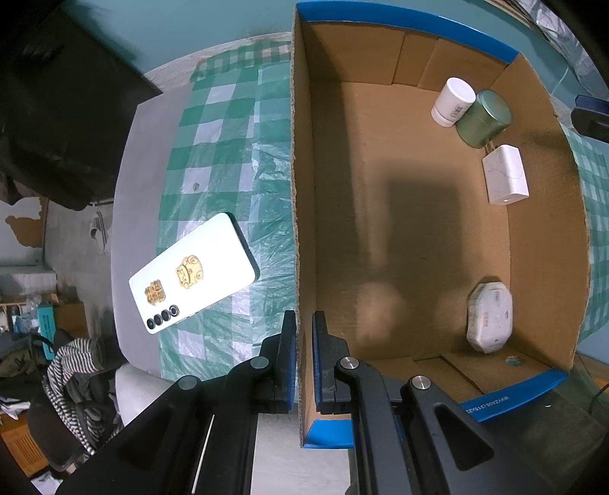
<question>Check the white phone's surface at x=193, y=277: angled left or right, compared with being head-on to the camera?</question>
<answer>left</answer>
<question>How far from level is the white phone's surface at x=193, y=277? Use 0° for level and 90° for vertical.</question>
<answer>1°</answer>
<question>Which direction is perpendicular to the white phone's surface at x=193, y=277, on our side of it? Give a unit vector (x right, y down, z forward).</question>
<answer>(-0.08, -0.06, -0.99)</answer>
